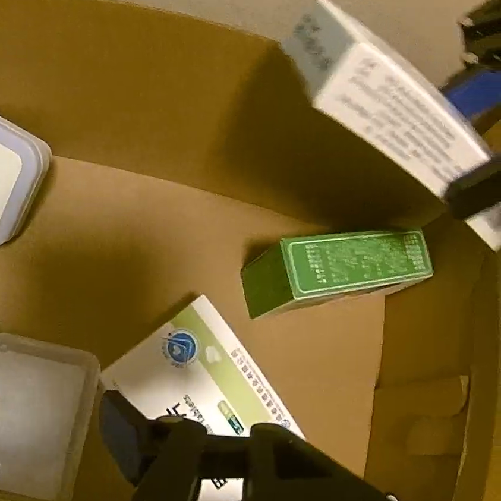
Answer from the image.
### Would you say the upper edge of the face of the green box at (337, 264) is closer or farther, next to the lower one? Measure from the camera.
farther

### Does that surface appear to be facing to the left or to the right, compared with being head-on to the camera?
right

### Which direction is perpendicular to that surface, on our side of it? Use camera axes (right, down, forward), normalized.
x=0.40, y=-0.29, z=-0.87

